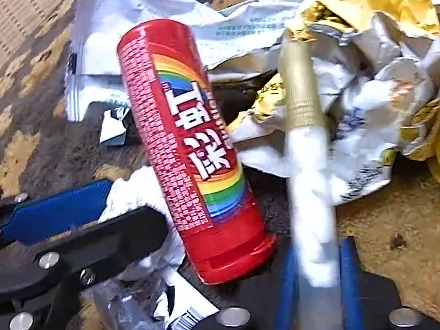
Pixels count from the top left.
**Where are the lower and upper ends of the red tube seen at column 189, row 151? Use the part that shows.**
column 244, row 277 and column 146, row 21

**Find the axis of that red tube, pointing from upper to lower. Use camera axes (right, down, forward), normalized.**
x=0.37, y=0.93, z=-0.02

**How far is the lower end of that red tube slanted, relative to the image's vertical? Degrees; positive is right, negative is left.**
21

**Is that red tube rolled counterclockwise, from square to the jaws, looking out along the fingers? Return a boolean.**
True

